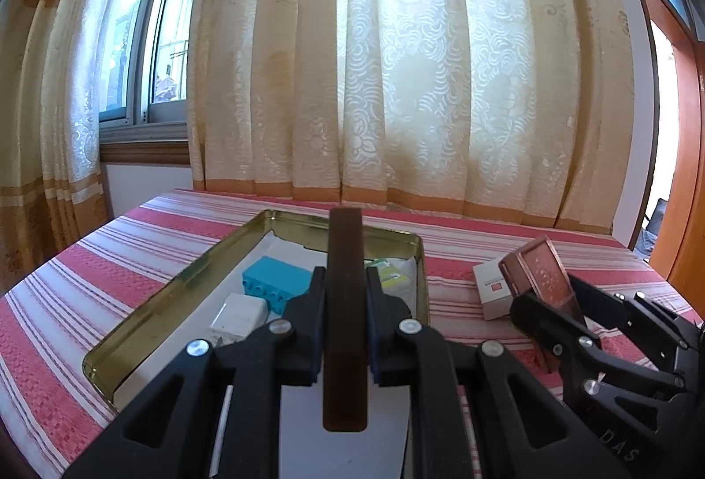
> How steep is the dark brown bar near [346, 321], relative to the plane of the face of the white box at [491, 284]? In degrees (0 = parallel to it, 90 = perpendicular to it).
36 degrees
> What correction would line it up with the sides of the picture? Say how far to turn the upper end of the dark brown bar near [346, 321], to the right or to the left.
turn it 1 degree to the left
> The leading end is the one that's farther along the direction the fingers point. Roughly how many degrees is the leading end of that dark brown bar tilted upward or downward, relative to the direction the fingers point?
38 degrees upward
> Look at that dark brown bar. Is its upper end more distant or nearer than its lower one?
more distant
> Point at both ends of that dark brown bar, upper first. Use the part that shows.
[347, 208] and [344, 431]
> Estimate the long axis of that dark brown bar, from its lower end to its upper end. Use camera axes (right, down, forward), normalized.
[0.00, -0.87, 0.49]
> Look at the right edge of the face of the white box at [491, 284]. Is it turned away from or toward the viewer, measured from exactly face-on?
toward the viewer
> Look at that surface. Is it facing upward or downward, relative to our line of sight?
upward
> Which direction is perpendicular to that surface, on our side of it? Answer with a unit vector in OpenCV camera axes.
[-0.40, -0.85, -0.33]
